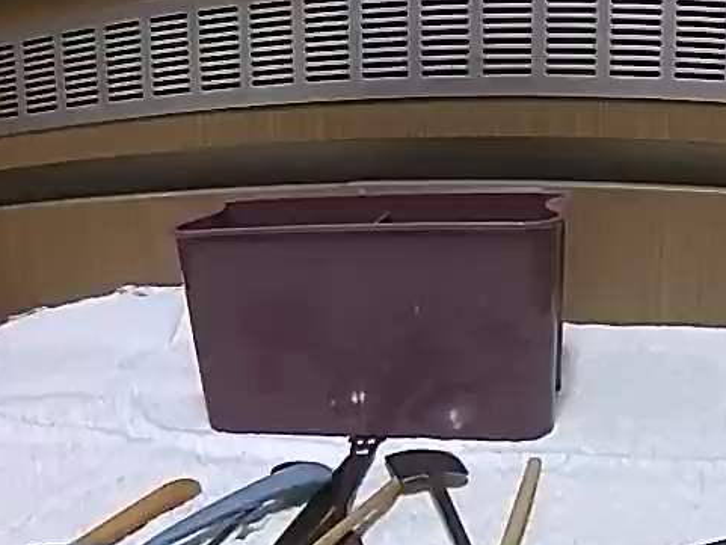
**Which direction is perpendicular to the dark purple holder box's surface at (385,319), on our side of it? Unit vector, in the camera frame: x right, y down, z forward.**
[-0.26, 0.29, -0.92]

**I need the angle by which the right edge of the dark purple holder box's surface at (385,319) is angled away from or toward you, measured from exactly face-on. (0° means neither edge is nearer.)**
15° toward.

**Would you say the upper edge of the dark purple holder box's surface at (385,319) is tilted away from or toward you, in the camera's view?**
Toward.

